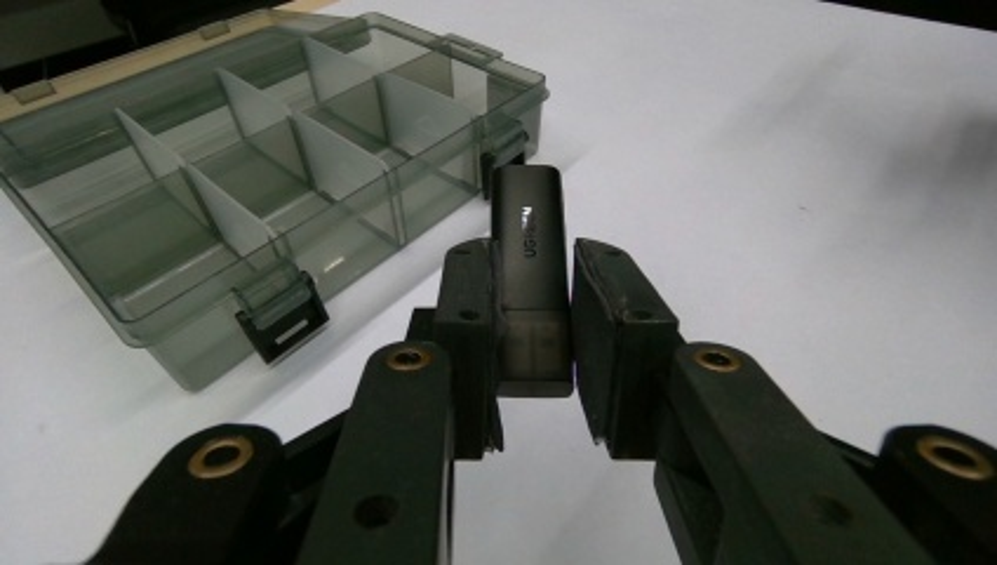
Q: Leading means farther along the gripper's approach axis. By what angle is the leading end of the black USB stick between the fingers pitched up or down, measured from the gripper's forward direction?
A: 46° up
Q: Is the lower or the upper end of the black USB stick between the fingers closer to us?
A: lower
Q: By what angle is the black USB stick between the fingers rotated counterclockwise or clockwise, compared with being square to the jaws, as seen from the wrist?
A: 2° counterclockwise
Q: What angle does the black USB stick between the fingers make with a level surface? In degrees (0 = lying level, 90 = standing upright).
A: 16°
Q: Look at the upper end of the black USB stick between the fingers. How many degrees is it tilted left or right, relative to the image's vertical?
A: 3° left
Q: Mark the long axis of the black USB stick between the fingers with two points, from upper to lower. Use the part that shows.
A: (525, 164) and (538, 395)
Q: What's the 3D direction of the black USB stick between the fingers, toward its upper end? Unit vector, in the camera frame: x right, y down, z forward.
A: (-0.02, -0.90, 0.44)
